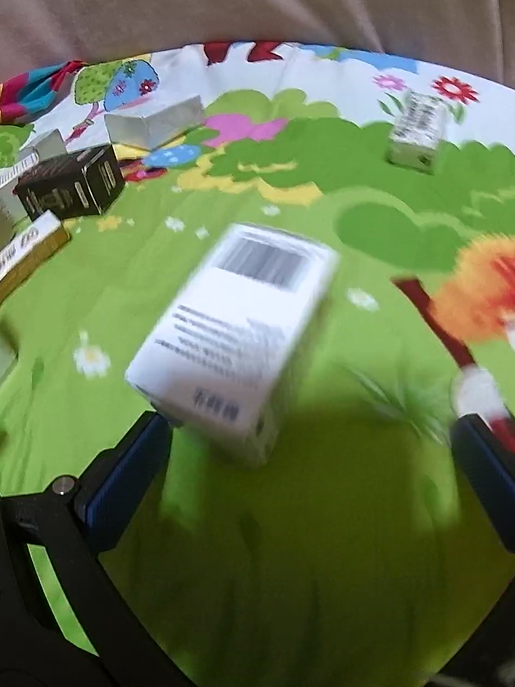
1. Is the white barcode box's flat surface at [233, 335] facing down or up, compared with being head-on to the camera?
up
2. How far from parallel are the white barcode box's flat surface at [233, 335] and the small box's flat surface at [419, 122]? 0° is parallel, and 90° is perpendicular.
14 degrees
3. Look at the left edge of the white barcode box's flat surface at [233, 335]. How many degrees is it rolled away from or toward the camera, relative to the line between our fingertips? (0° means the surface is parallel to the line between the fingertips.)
0 degrees
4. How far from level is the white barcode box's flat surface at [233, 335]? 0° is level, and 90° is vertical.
2 degrees
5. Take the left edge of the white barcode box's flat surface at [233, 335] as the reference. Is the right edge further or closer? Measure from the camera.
closer
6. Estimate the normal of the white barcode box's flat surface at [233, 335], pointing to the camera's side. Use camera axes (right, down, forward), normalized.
[-0.13, -0.49, -0.86]
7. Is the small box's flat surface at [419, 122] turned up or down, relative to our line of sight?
up
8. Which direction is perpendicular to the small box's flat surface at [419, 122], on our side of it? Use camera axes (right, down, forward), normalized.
[-0.30, -0.32, -0.90]
